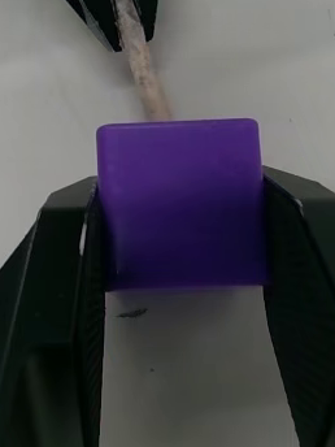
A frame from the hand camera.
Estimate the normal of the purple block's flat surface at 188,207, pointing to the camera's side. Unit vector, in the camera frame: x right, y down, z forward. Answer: [0.05, -0.04, -1.00]
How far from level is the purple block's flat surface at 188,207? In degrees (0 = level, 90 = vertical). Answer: 8°.
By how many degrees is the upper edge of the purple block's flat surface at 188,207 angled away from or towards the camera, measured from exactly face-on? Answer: Away by 4°.
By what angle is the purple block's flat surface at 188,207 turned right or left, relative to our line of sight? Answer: Right by 5°.
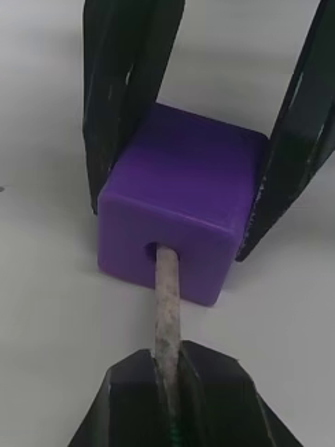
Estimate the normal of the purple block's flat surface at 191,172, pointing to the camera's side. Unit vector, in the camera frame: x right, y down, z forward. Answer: [0.16, -0.65, -0.74]
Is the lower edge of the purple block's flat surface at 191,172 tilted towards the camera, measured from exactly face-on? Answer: Yes.
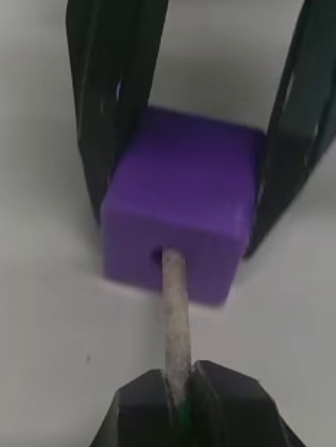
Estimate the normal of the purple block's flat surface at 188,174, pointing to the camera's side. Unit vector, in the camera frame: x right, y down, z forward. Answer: [0.07, -0.60, -0.80]
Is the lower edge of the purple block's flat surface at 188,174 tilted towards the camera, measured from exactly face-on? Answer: Yes.
